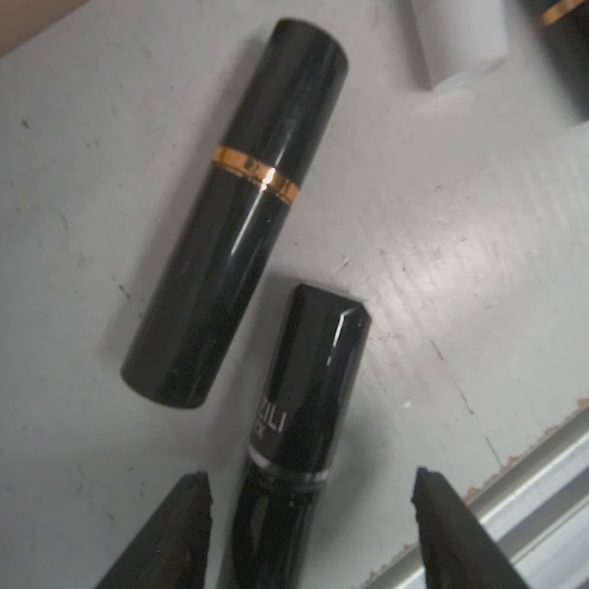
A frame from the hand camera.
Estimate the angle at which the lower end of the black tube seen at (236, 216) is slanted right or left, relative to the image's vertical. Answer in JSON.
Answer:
{"direction": "left", "degrees": 23}
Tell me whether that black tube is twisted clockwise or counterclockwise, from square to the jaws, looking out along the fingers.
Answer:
clockwise
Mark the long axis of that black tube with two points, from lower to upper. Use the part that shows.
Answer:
(159, 403) and (316, 27)
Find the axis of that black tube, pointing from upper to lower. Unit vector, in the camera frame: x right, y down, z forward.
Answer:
(-0.41, 0.90, 0.11)
